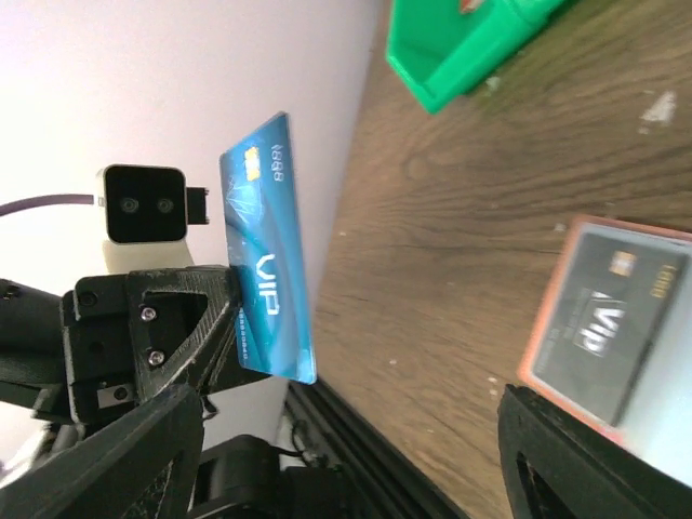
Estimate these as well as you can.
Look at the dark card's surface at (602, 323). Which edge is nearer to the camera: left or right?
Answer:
the right edge
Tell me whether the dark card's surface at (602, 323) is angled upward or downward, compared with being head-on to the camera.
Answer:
upward
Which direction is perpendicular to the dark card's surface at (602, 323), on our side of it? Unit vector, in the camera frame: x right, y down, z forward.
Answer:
x=-0.92, y=-0.20, z=-0.35
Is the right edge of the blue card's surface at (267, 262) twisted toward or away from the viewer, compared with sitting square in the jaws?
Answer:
toward the viewer
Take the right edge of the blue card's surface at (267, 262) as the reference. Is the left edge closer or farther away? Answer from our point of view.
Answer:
farther away
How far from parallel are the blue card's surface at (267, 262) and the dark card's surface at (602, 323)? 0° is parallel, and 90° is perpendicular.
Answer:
24 degrees
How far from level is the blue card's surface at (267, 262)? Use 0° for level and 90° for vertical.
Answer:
25 degrees
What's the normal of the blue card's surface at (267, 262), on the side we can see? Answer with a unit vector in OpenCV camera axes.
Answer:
x=-0.77, y=0.07, z=-0.64
